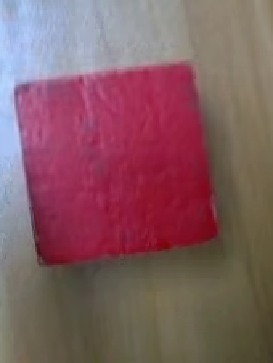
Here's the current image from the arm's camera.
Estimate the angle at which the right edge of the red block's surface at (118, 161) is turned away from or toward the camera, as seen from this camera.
1° away
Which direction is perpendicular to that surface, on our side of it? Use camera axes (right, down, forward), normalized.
x=0.05, y=0.02, z=-1.00
